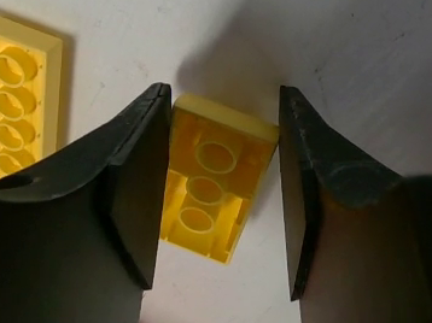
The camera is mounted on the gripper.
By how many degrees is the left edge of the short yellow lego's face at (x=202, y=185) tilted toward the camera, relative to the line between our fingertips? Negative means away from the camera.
-9
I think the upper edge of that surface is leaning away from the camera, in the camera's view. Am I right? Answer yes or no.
No
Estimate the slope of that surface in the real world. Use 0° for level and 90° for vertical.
10°
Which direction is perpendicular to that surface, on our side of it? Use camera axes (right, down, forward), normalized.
[-0.22, 0.55, -0.80]
